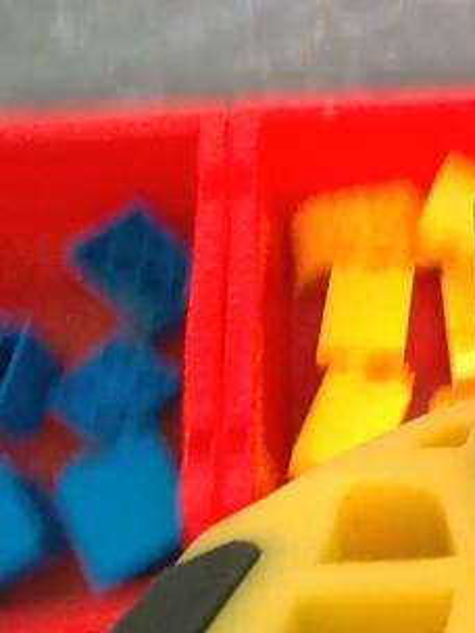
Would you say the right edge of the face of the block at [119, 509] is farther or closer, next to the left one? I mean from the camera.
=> closer
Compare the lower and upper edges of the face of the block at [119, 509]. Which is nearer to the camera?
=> lower
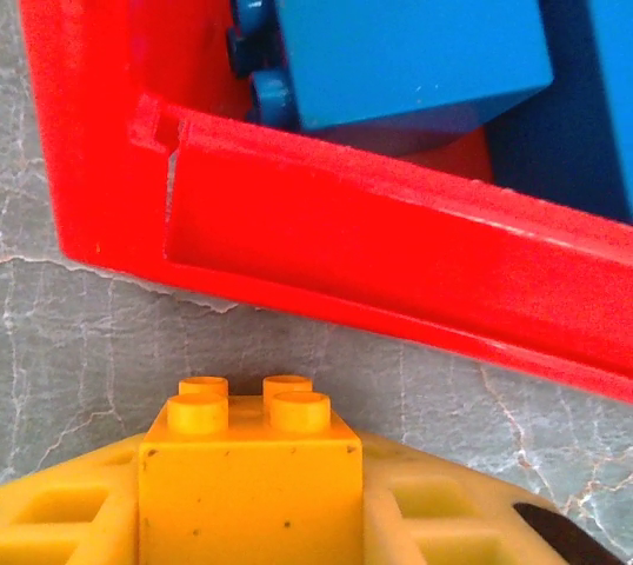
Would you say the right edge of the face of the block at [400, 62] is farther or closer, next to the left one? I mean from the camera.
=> farther
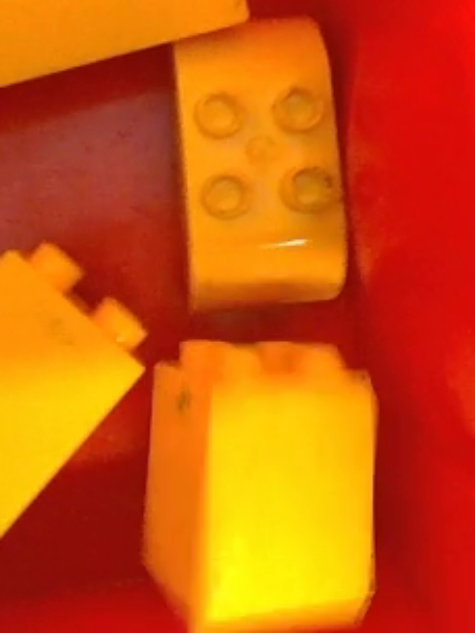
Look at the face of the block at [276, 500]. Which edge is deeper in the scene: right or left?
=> right
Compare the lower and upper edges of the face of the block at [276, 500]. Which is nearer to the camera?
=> upper
